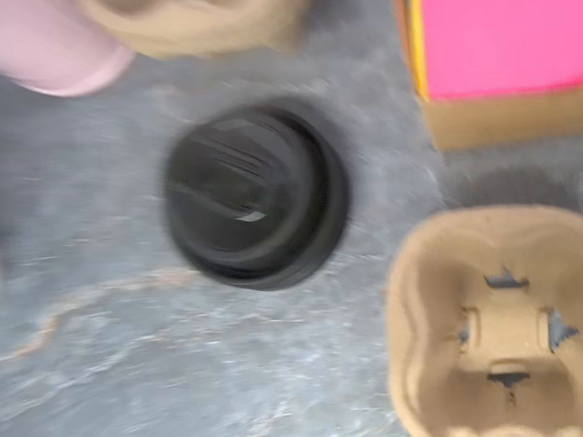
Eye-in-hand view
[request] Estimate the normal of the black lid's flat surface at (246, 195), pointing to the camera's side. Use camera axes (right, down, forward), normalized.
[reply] [-0.37, -0.26, -0.89]
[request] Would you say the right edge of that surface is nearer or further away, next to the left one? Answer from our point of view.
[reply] nearer
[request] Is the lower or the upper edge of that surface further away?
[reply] the upper edge
